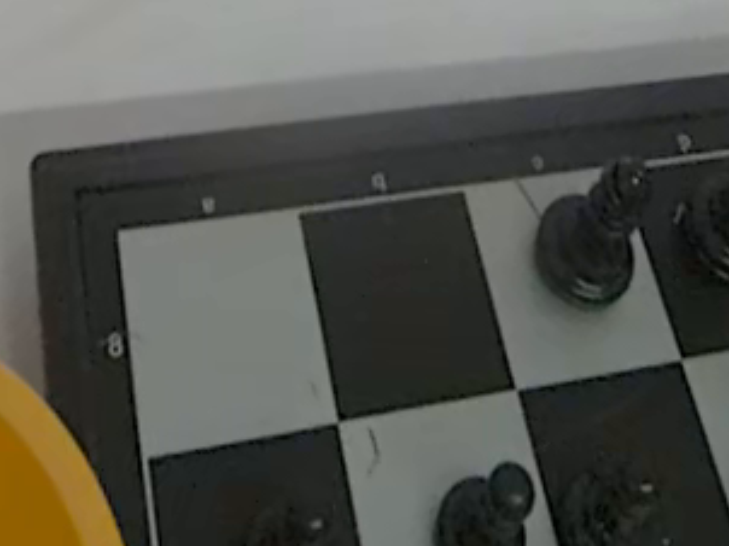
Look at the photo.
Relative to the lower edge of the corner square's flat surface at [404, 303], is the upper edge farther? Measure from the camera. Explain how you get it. Normal (right, down, forward): (0.26, -0.40, -0.88)
Result: Yes
